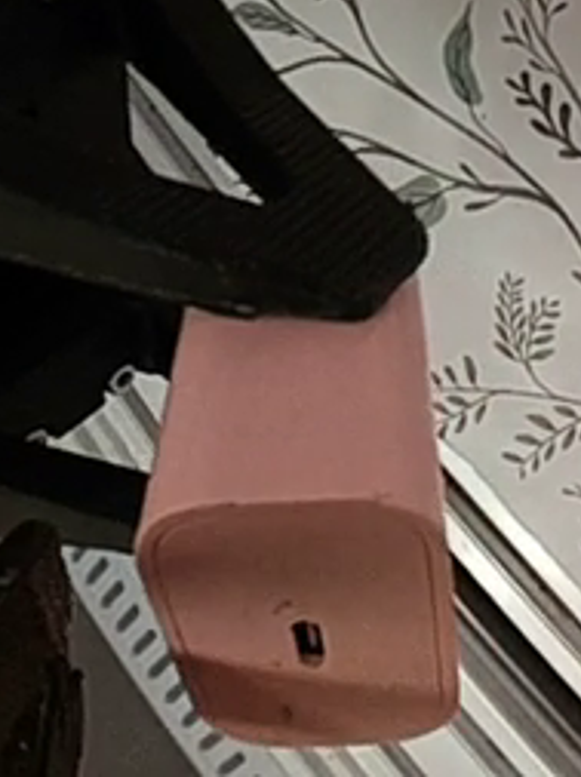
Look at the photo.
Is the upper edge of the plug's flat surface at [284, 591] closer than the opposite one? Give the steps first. Normal (right, down, forward): x=-0.09, y=0.66, z=-0.75
Result: yes
